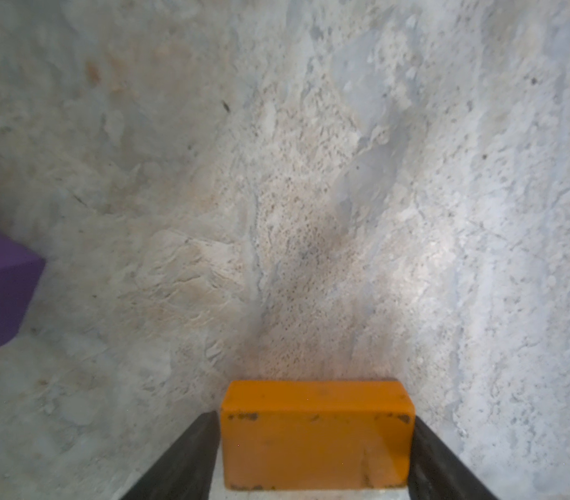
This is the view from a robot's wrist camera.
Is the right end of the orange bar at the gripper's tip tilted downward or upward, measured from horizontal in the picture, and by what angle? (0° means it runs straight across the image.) 3 deg upward
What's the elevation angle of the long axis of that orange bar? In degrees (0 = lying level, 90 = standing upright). 0 deg
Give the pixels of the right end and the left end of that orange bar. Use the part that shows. (418, 433) and (217, 442)
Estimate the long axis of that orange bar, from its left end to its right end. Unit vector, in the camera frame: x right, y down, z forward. (1.00, -0.03, -0.07)
